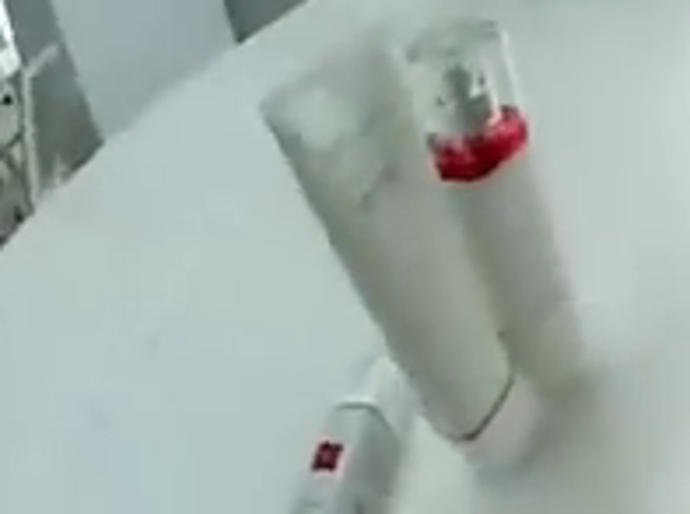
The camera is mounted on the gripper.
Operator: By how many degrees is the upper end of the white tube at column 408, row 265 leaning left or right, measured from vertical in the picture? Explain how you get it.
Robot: Ends: upper column 324, row 62; lower column 513, row 459
Result: 25 deg left
